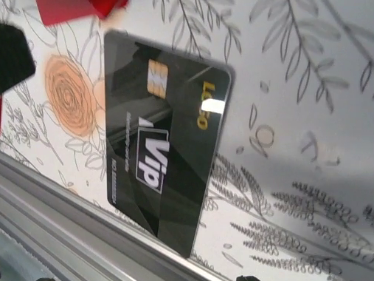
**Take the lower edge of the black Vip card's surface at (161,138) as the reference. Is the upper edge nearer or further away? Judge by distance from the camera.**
nearer

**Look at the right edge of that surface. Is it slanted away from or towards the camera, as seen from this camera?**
towards

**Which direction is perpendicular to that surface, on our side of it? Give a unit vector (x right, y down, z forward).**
(-0.58, 0.35, -0.74)

